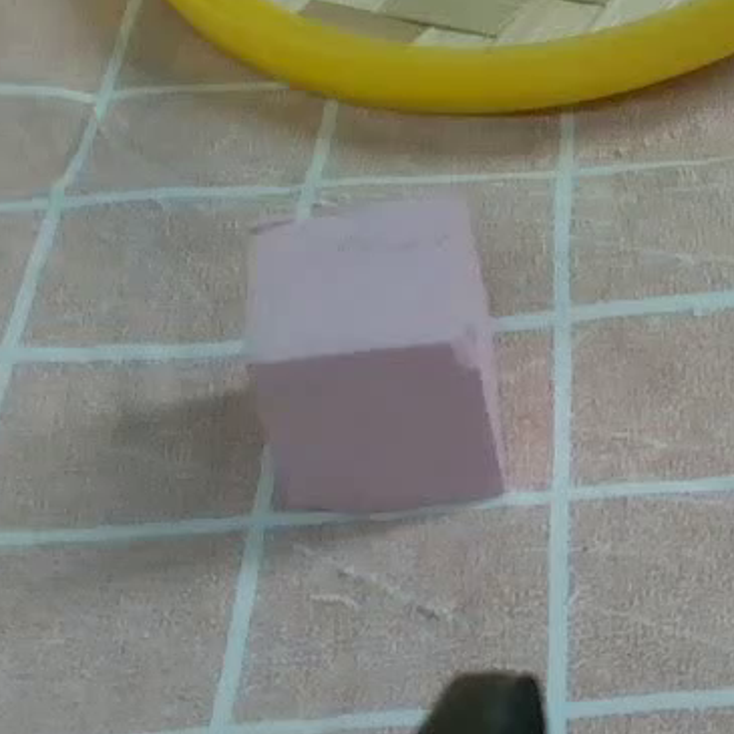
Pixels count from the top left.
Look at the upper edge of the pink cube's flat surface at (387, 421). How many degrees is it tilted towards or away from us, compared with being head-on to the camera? towards by 45°
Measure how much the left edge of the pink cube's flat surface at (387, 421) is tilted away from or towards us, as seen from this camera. away by 3°
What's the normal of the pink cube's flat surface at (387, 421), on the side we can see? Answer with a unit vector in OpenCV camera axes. (-0.05, 0.69, -0.72)
